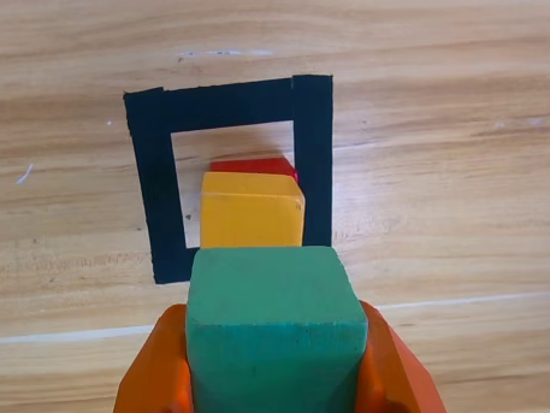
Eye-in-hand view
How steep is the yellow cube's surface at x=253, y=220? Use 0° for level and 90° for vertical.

1°

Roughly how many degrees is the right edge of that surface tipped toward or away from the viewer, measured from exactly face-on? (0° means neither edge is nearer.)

away from the viewer by 3°

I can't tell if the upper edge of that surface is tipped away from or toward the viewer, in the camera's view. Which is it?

toward the viewer

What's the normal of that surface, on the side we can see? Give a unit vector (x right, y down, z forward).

[0.09, 0.25, -0.96]

